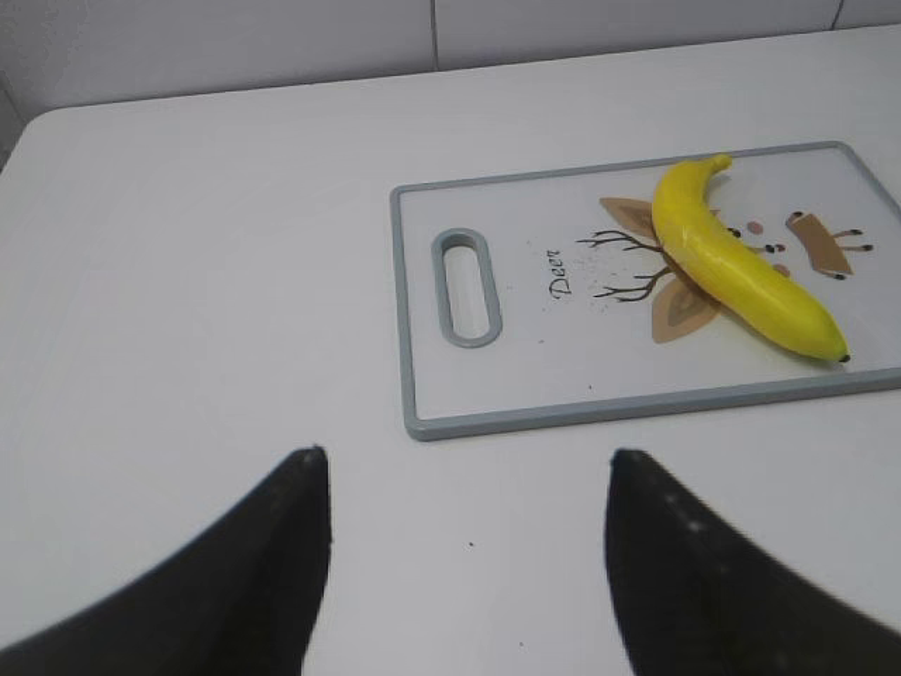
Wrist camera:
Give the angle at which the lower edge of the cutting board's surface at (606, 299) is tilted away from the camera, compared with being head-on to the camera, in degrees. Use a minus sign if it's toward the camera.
-43
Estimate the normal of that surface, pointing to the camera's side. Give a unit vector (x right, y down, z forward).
[-0.05, -0.63, -0.77]
